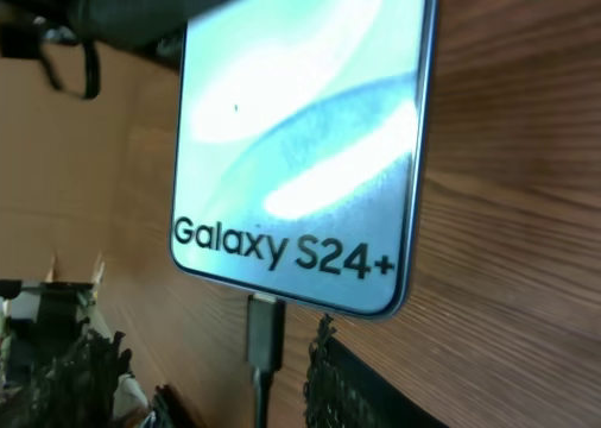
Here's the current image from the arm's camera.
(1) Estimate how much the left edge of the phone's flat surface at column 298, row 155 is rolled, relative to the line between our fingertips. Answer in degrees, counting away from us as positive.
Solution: 36
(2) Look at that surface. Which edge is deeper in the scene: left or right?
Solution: left
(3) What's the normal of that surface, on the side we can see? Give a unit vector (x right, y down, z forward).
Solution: (-0.42, -0.02, -0.91)
